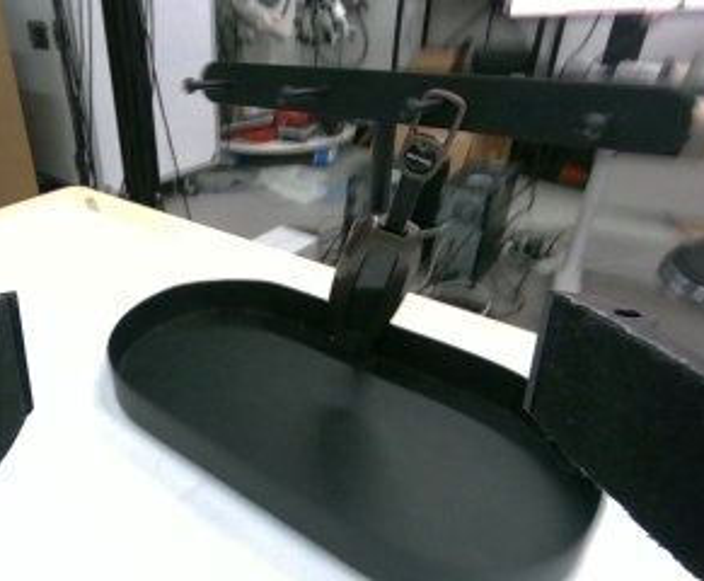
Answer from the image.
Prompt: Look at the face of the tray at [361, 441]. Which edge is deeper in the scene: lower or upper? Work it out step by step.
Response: Normal (right, down, forward): (0.08, -0.87, -0.49)
Result: the upper edge

